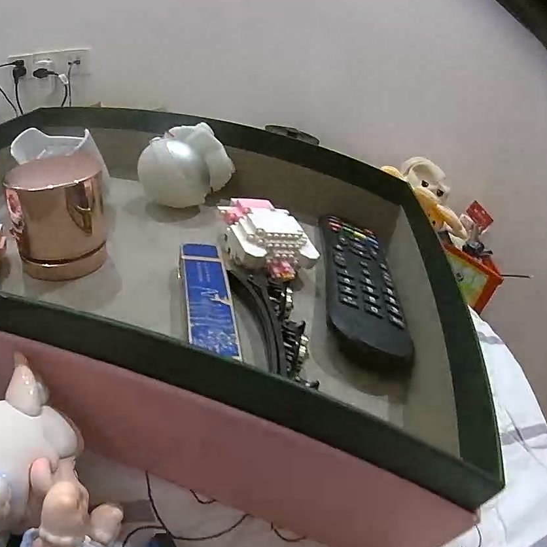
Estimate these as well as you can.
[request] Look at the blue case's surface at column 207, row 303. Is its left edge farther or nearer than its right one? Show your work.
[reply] Normal (right, down, forward): (0.25, -0.81, -0.54)
Result: nearer
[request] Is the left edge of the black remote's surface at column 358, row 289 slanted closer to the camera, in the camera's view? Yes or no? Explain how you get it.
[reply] Normal (right, down, forward): (0.24, -0.84, -0.49)
Result: yes
